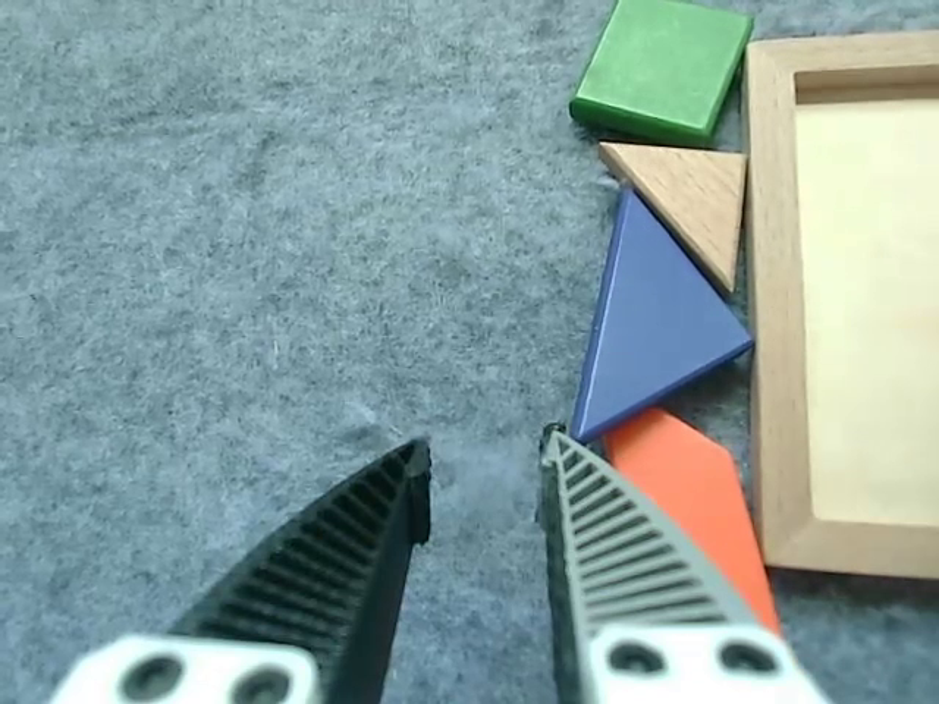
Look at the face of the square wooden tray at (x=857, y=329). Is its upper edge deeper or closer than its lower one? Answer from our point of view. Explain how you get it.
Normal (right, down, forward): [-0.17, -0.24, -0.96]
Result: Deeper
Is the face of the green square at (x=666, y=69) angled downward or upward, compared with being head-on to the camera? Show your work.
Normal (right, down, forward): [-0.20, -0.25, -0.95]
Result: Upward
